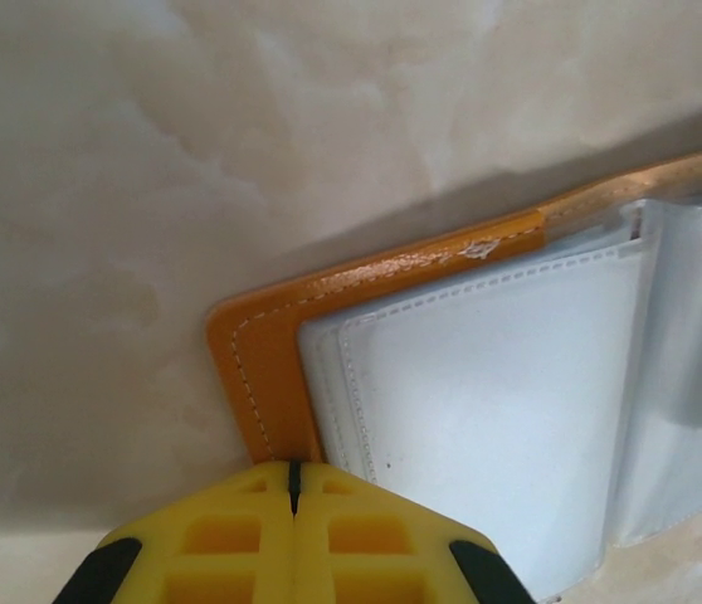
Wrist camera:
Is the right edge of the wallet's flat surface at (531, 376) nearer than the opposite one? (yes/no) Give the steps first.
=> Normal (right, down, forward): (0.42, 0.37, -0.83)
Result: no
